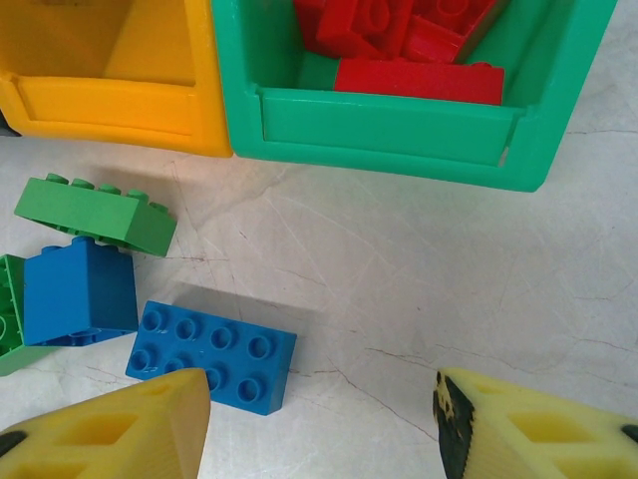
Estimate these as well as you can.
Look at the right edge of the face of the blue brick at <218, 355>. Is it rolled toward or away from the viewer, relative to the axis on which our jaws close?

Toward.

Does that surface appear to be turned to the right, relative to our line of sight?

No.

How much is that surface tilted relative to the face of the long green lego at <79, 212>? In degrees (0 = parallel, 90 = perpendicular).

6 degrees.

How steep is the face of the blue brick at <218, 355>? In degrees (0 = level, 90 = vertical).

4 degrees.

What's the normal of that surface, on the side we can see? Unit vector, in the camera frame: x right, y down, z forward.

[-0.18, -0.33, -0.93]

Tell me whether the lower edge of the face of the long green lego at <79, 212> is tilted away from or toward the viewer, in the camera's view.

Toward.

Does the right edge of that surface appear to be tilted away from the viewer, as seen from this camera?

No.

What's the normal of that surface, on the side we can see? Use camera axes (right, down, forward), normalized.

[-0.20, -0.23, -0.95]

